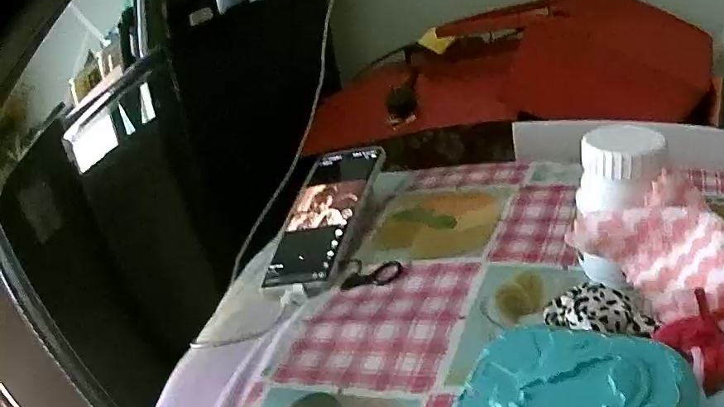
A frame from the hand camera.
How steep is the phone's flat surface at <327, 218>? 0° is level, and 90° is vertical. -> 18°
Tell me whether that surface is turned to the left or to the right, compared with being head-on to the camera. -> To the left
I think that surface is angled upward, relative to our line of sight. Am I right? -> Yes
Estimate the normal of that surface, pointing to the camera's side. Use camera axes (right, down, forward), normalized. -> (-0.33, -0.69, -0.64)
